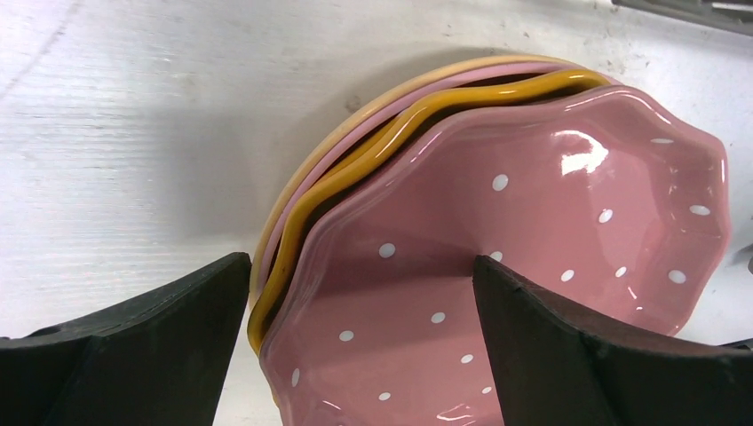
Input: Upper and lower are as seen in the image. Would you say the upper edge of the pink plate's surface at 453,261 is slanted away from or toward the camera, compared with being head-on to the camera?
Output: toward
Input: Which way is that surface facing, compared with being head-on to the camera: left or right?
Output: right
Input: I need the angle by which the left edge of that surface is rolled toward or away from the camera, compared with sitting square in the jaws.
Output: toward by 15 degrees
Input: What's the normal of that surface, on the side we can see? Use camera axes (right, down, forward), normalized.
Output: (0.26, 0.46, -0.85)
